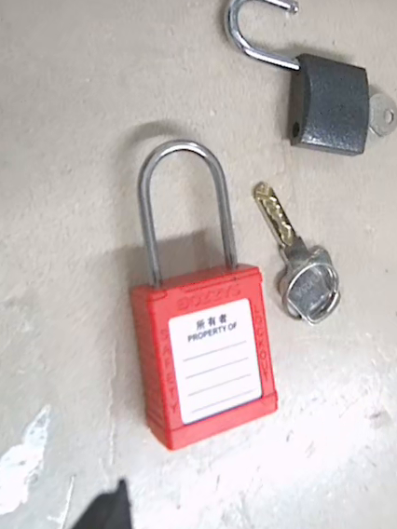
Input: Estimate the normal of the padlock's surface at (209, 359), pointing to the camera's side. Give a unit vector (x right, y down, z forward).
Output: [0.36, 0.08, -0.93]
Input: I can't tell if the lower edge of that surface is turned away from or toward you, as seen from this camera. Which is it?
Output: away from me
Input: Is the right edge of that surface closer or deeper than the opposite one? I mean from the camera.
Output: deeper
